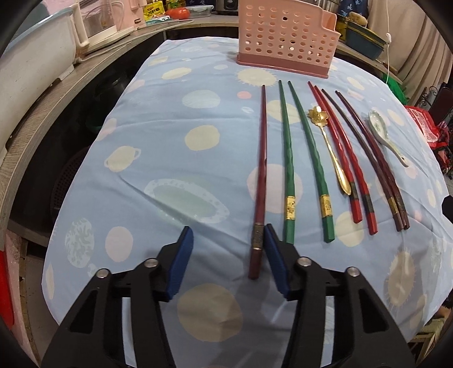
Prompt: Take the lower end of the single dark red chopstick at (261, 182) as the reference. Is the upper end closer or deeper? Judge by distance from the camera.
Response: deeper

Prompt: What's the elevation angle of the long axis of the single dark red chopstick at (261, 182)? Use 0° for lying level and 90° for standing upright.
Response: 1 degree

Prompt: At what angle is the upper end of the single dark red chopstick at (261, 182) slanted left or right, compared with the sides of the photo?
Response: right by 3 degrees

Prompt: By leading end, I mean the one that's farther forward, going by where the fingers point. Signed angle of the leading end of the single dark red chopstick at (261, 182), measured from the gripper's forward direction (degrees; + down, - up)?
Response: -45

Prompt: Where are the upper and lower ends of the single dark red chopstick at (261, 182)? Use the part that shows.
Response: (263, 85) and (252, 279)

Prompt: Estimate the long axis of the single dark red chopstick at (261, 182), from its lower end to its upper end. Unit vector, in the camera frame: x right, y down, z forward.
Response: (0.15, -0.86, 0.49)

